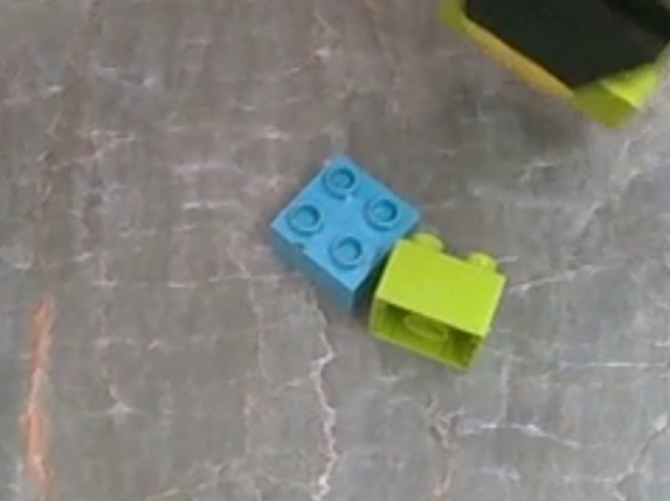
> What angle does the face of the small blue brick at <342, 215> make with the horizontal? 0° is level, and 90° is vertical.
1 deg.
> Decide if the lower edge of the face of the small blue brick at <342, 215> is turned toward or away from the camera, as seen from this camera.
Toward the camera.
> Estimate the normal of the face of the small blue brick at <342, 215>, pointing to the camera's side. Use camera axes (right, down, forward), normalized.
(0.01, -0.39, -0.92)
